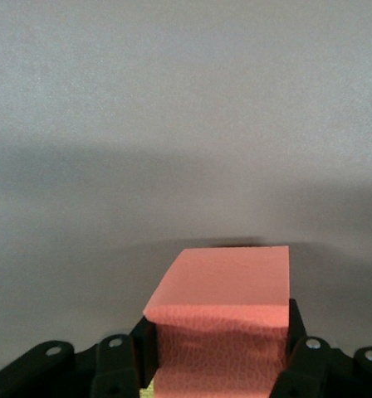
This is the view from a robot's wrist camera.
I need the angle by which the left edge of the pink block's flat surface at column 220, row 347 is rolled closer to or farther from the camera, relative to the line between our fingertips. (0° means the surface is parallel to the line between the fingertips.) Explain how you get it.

Normal (right, down, forward): [-0.23, 0.16, -0.96]
Line between the fingertips: [0.98, -0.02, -0.19]
Result: Farther from the camera by 3°

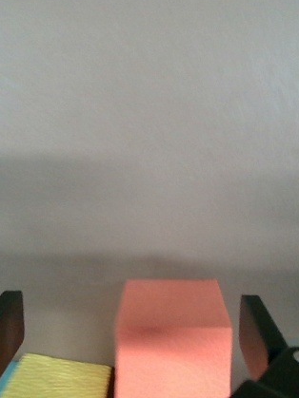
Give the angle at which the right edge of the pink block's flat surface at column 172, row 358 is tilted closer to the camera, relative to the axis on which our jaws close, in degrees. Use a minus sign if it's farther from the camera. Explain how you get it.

Normal (right, down, forward): [-0.04, 0.13, -0.99]
Line between the fingertips: [1.00, -0.02, -0.02]
Result: 1

